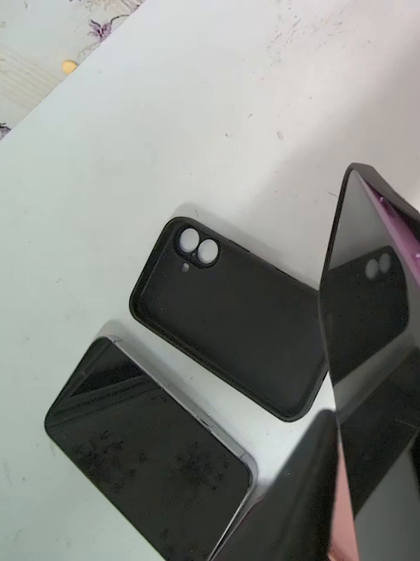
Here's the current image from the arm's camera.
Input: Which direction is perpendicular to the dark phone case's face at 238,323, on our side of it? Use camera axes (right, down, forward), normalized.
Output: [-0.60, -0.06, -0.80]
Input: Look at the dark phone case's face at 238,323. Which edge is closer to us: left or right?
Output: The right edge
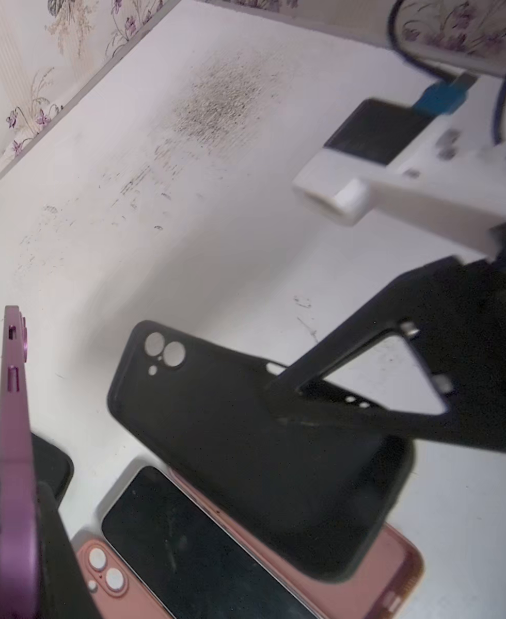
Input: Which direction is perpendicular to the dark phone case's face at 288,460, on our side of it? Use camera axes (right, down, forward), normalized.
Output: [0.06, -0.50, -0.87]
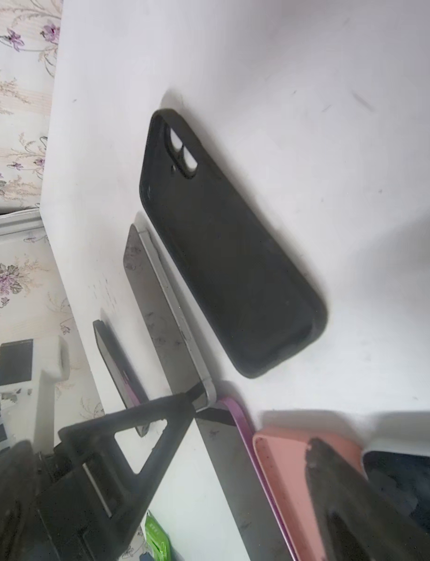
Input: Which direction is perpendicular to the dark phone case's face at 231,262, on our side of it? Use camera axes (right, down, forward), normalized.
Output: [-0.77, 0.26, -0.58]
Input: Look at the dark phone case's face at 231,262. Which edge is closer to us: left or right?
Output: The right edge
